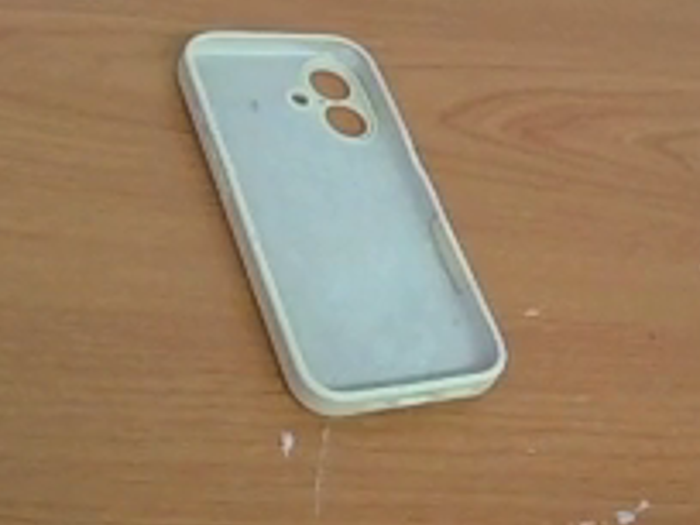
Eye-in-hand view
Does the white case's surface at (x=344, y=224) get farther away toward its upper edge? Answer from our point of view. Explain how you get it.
Normal (right, down, forward): (0.36, -0.59, -0.73)
Result: Yep
